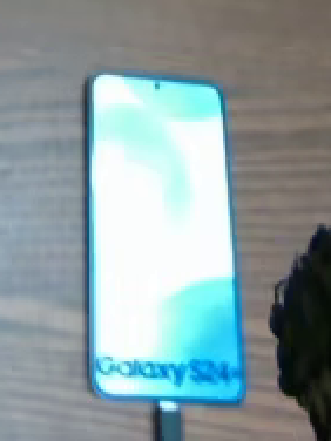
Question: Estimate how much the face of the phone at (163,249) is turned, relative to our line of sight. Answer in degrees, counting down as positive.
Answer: -6

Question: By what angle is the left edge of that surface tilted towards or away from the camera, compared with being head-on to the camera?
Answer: 23 degrees towards the camera

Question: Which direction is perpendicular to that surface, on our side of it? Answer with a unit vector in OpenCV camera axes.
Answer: (0.40, -0.13, -0.91)

